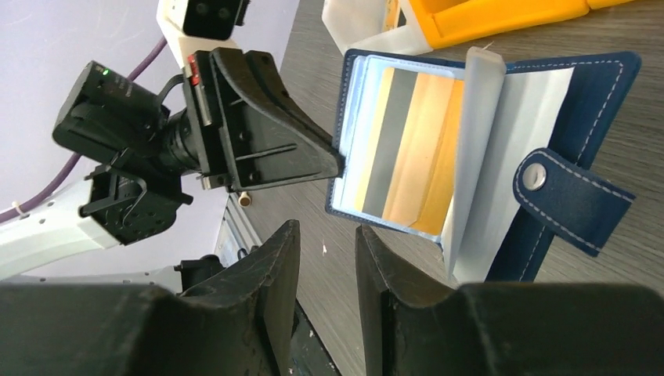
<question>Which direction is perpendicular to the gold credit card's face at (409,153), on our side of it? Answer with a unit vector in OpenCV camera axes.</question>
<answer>(-0.55, 0.18, -0.81)</answer>
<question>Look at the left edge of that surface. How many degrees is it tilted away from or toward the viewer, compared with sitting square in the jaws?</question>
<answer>away from the viewer by 33 degrees</answer>
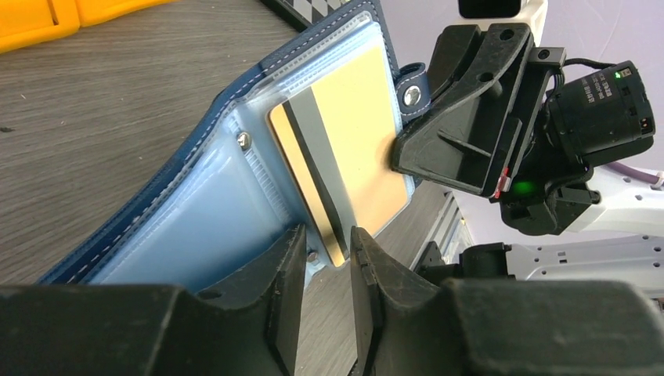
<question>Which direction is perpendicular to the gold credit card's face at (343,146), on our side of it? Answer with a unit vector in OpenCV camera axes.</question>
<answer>(0.63, 0.33, -0.70)</answer>
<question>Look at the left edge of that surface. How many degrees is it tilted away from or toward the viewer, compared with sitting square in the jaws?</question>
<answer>toward the viewer by 39 degrees</answer>
